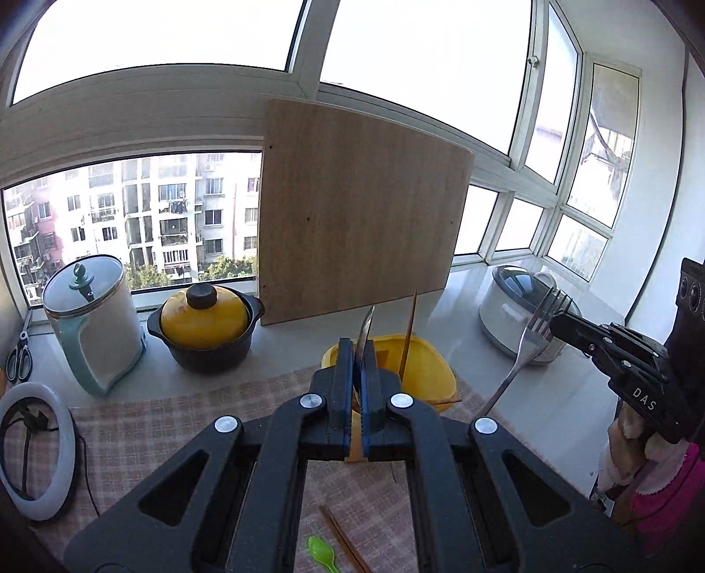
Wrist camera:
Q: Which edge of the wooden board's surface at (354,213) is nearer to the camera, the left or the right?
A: the left edge
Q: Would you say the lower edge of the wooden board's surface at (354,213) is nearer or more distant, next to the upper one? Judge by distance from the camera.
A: more distant
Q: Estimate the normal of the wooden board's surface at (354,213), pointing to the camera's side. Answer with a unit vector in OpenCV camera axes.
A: x=0.53, y=0.42, z=-0.74
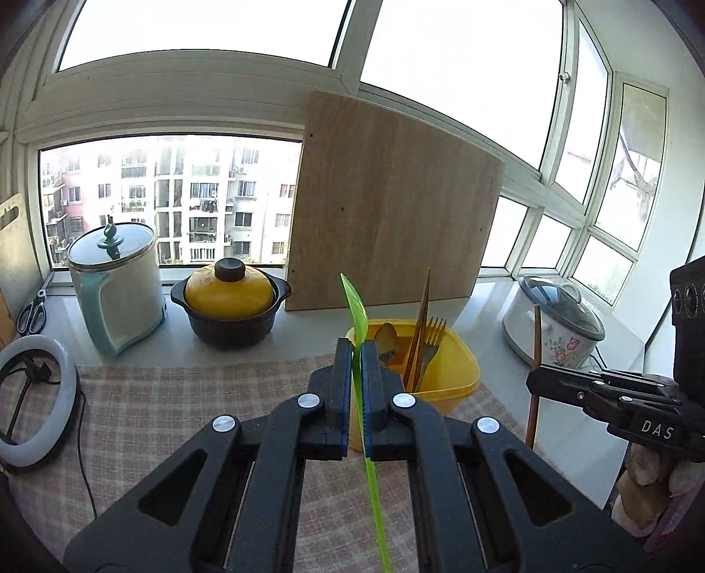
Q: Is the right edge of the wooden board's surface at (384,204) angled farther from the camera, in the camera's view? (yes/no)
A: yes
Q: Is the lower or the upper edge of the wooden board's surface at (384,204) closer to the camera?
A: the upper edge
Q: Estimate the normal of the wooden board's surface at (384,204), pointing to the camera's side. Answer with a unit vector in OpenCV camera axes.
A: x=0.43, y=0.42, z=-0.80
